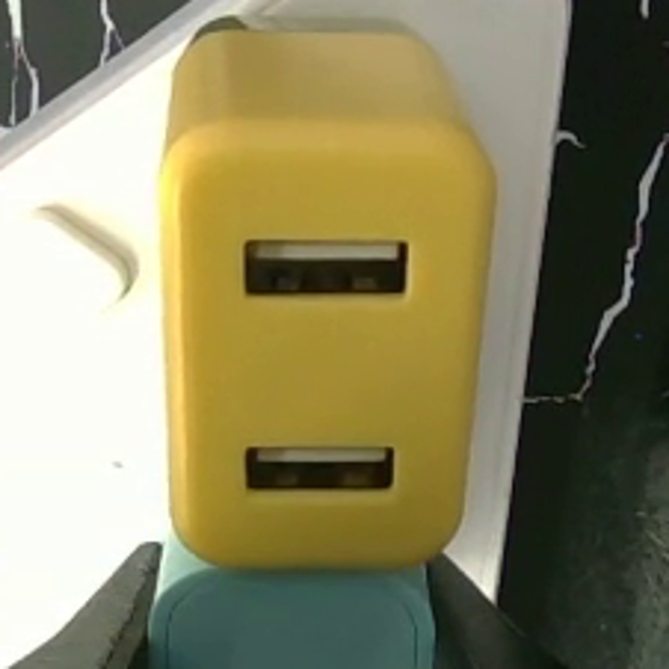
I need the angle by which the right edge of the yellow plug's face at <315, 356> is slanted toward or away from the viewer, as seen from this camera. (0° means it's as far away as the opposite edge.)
Toward by 1°.

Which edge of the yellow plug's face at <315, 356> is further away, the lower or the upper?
Lower.

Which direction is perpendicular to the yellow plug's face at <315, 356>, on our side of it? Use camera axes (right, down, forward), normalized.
[-0.01, 0.39, -0.92]

